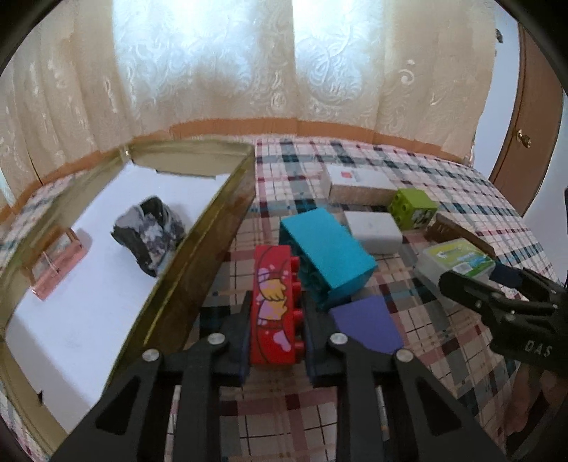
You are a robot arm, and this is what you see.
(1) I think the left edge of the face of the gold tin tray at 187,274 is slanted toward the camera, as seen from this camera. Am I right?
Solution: yes
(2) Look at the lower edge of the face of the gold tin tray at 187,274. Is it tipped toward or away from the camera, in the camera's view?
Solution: away
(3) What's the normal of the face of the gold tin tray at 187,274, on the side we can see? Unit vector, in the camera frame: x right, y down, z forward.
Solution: x=0.98, y=0.18, z=-0.12
